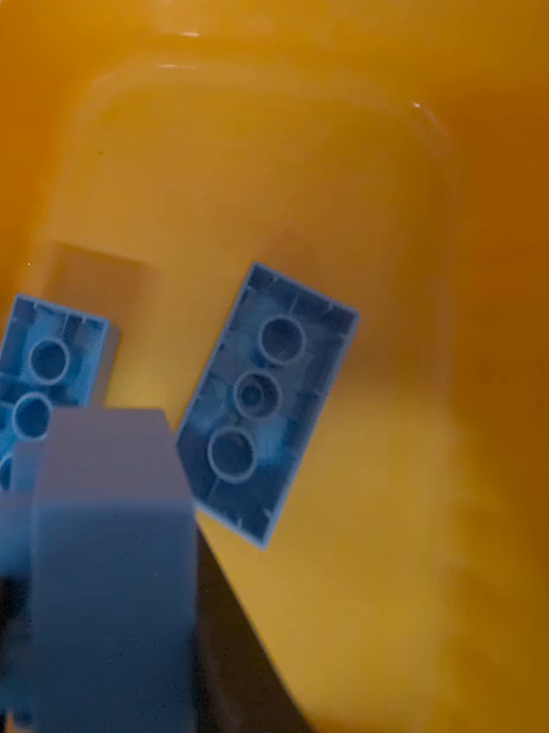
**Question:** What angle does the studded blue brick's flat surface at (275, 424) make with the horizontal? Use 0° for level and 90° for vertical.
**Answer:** 2°

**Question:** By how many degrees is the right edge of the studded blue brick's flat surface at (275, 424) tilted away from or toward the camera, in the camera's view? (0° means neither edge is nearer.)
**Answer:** 5° away from the camera

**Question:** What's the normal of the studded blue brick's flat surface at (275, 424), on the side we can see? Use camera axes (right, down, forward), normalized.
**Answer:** [0.08, -0.04, -1.00]

